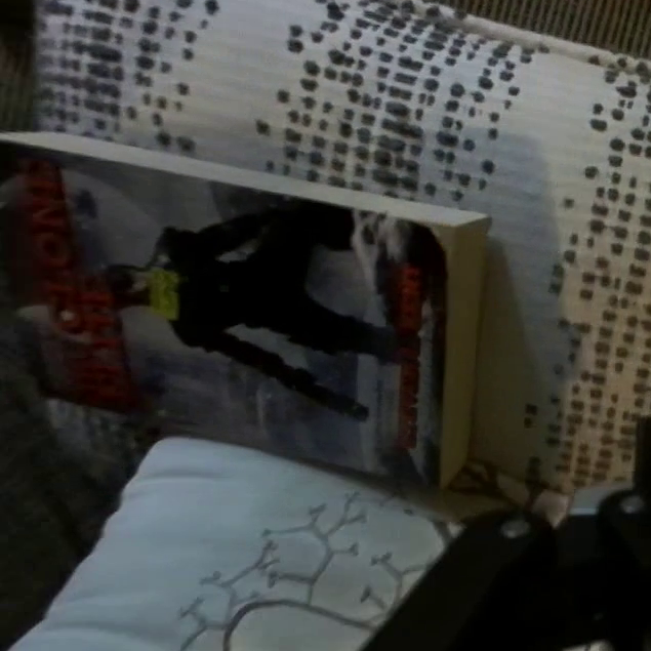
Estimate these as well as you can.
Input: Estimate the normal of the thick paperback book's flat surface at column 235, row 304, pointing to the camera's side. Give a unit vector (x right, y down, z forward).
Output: x=-0.50, y=0.34, z=-0.80
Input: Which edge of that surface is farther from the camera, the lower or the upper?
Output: lower
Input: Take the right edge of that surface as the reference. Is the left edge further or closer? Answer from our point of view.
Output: further
